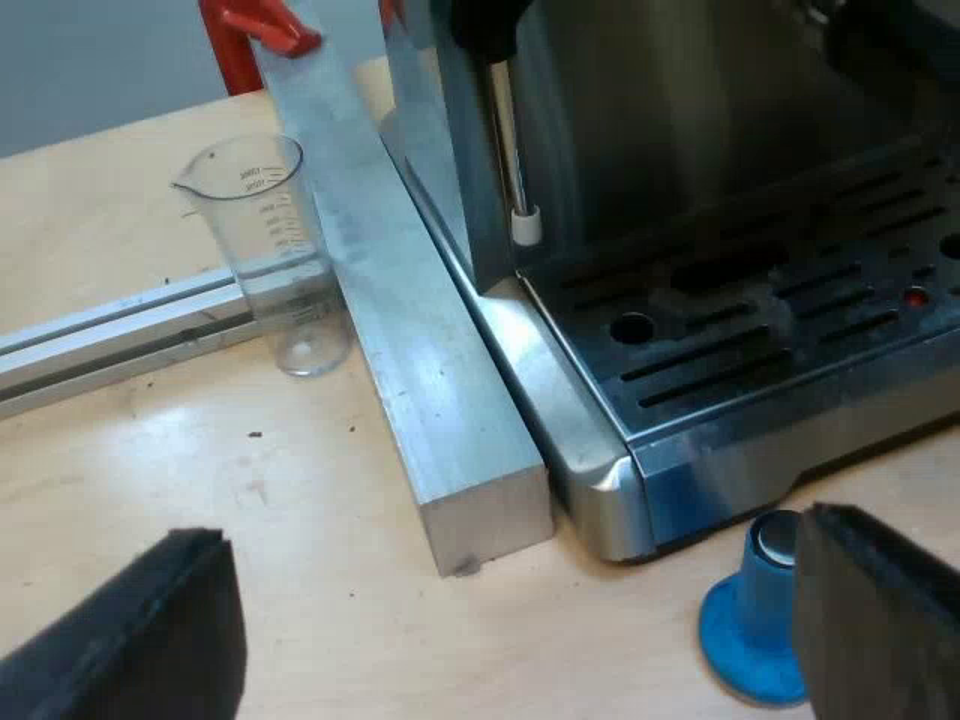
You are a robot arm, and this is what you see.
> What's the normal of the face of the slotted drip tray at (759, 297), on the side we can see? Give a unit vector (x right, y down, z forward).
(-0.13, -0.70, -0.70)
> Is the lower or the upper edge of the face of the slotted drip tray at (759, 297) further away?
Upper.
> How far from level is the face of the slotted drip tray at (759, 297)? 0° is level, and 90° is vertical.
0 degrees.
